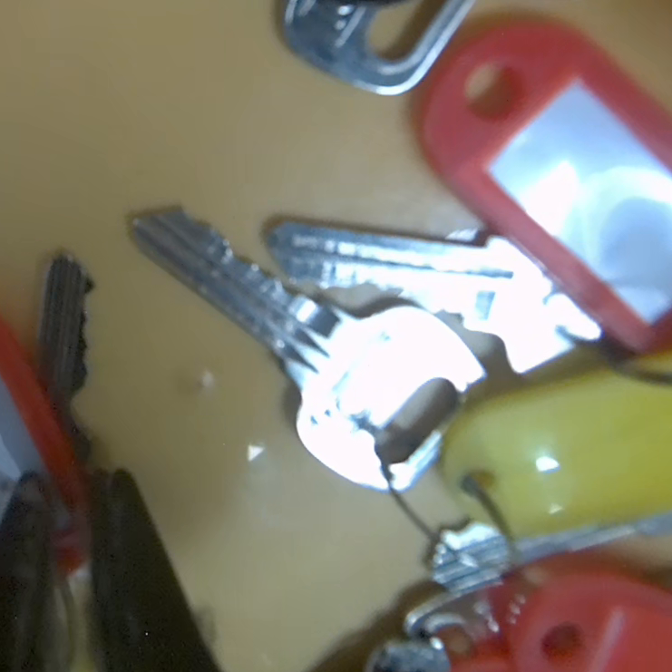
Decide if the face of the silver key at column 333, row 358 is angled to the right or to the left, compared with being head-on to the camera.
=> To the right
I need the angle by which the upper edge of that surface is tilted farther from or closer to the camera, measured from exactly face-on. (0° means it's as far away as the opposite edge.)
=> Closer to the camera by 29°
